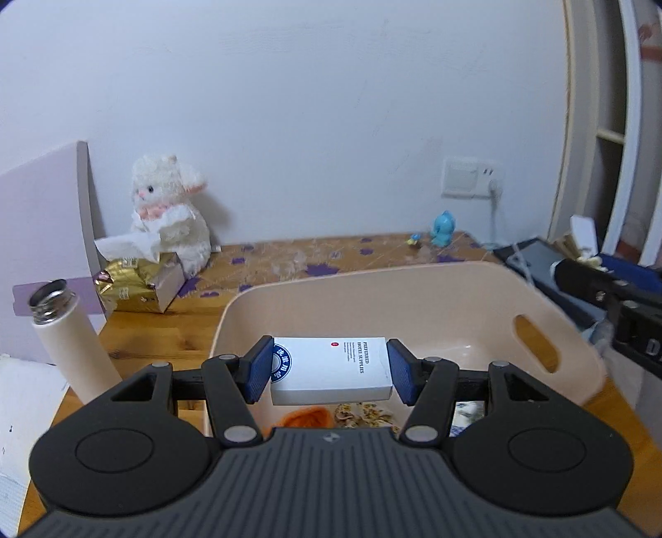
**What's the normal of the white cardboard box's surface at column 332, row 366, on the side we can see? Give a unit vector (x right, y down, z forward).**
(0.07, -0.59, -0.80)

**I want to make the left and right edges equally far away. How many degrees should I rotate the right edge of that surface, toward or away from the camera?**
Turn it 4 degrees toward the camera.

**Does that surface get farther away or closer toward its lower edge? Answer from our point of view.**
Closer.

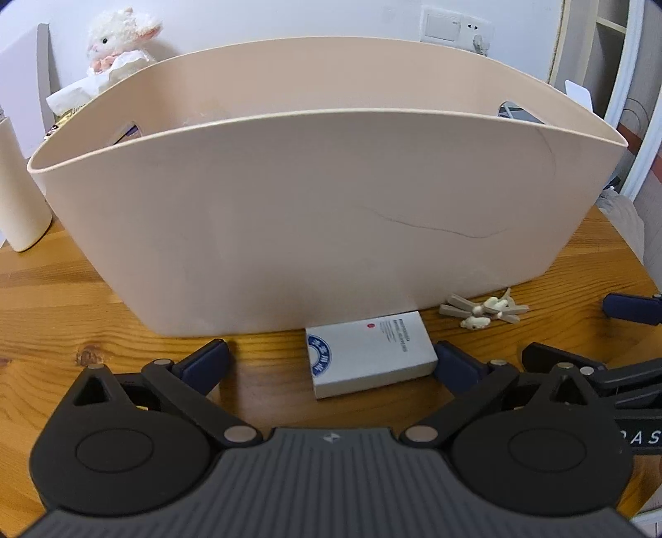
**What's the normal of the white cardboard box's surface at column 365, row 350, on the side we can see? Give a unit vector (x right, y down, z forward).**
(-0.02, -0.67, -0.74)

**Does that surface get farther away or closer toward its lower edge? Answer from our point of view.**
Closer.

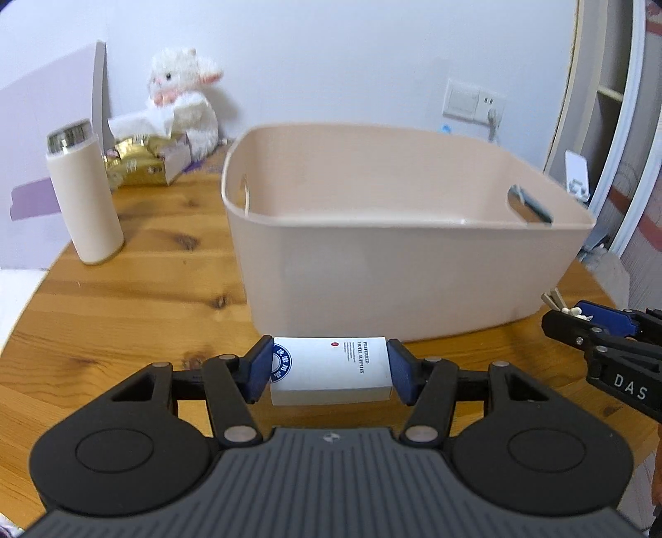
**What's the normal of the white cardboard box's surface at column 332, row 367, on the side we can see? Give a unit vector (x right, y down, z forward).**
(0.05, -0.50, -0.87)

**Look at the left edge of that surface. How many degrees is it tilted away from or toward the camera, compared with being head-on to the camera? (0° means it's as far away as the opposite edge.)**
3 degrees toward.

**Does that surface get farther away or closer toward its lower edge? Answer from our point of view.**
Closer.

